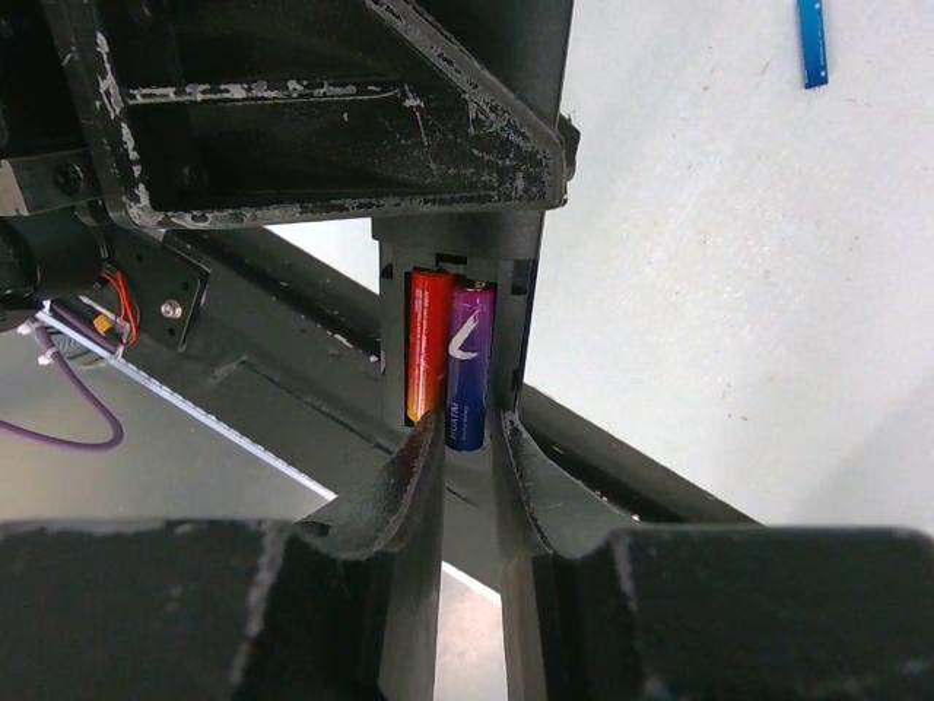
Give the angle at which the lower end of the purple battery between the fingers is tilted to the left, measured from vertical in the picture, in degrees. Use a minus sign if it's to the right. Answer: 3
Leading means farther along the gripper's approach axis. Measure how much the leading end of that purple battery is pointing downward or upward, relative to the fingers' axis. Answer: up by 60 degrees
